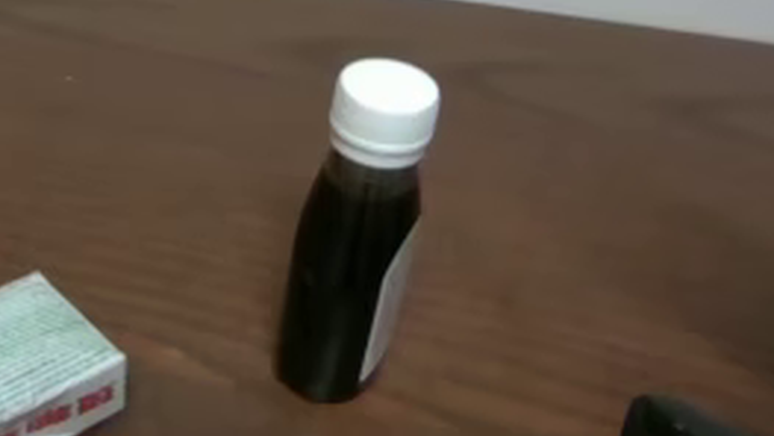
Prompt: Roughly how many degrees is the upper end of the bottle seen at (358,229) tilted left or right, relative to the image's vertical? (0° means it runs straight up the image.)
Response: Right by 12 degrees

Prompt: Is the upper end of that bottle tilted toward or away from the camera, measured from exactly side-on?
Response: Toward the camera

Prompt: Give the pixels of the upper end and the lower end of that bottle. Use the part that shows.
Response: (394,60) and (320,401)

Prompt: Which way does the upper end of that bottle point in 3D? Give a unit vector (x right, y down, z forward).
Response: x=0.20, y=-0.82, z=-0.53

